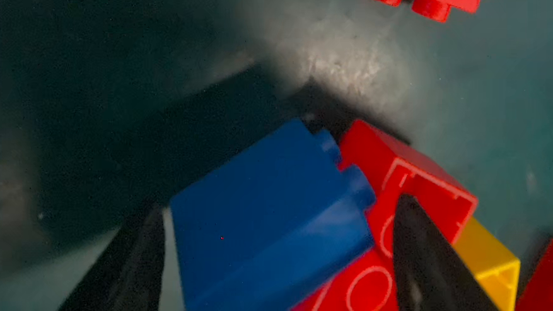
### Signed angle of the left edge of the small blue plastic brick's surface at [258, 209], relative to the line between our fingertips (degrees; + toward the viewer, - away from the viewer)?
-22

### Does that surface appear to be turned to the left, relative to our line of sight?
yes

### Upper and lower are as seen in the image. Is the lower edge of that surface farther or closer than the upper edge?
closer

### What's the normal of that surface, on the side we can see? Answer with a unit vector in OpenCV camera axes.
(-0.37, -0.59, -0.72)

